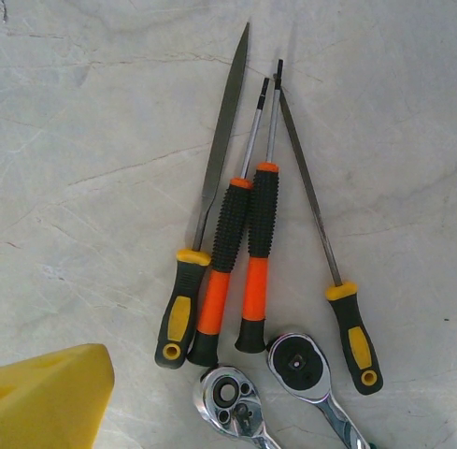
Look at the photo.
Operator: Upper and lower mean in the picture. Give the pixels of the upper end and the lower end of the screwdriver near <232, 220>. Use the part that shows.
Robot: <266, 77> and <199, 365>
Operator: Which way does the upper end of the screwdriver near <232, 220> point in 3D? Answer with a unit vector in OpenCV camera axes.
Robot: (0.22, -0.97, -0.02)
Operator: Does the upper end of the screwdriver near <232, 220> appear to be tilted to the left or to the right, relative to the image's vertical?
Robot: Right
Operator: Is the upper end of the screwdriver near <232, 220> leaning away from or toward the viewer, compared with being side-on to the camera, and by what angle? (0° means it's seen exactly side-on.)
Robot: Toward by 1°
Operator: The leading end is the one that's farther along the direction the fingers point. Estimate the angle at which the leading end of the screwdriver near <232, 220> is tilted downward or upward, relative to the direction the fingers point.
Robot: Up by 63°
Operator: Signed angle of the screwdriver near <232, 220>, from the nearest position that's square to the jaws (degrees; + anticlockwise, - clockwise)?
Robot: -15
